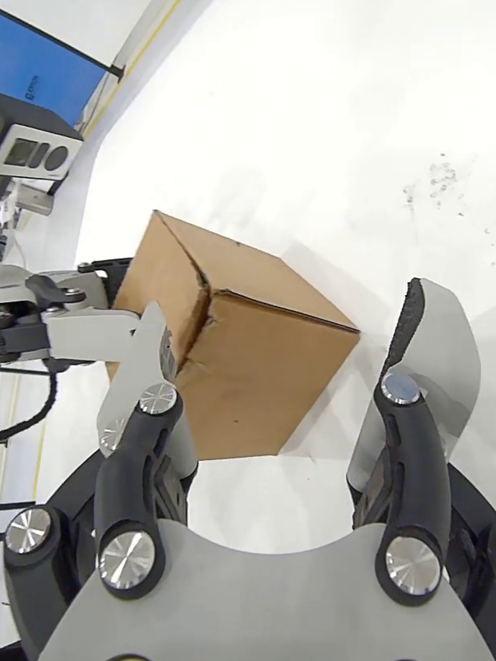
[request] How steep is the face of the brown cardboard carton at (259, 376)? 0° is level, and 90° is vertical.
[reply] 86 deg
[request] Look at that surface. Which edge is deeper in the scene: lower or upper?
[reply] Lower
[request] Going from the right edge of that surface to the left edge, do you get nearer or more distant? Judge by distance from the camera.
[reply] Nearer
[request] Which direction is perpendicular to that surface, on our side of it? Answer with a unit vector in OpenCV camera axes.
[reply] [0.34, 0.58, -0.74]
